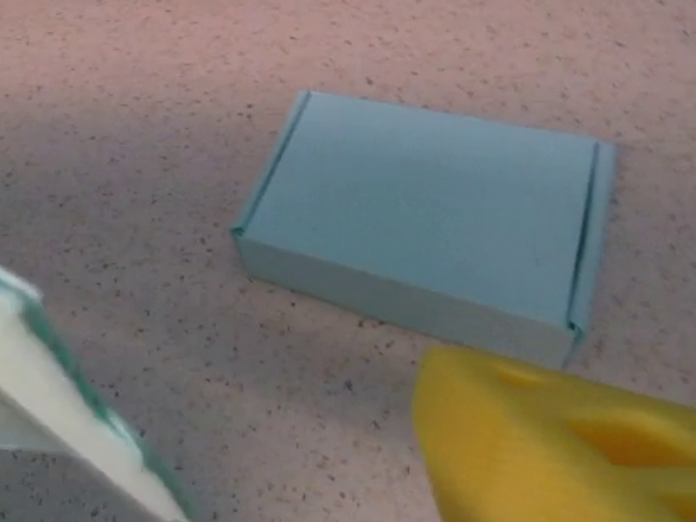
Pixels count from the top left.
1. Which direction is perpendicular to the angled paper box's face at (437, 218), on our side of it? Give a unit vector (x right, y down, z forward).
[-0.06, -0.49, -0.87]
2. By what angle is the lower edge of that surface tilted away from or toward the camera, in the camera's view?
Toward by 33°
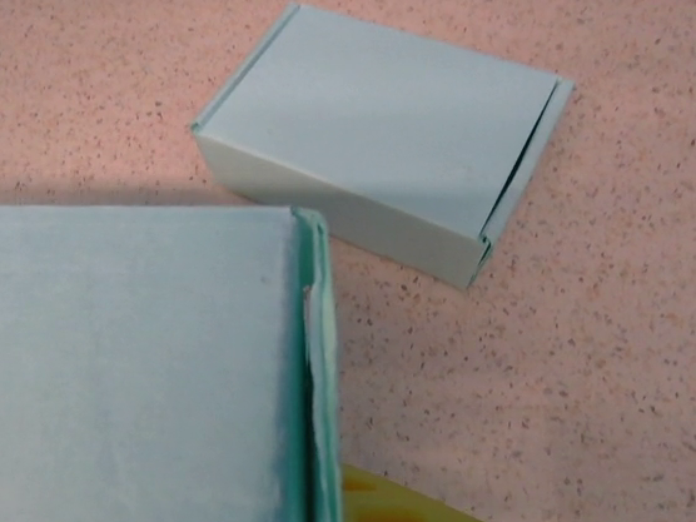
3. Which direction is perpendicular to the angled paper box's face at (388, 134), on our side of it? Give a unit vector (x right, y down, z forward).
[-0.03, -0.49, -0.87]
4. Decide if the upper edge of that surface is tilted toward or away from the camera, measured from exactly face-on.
Away
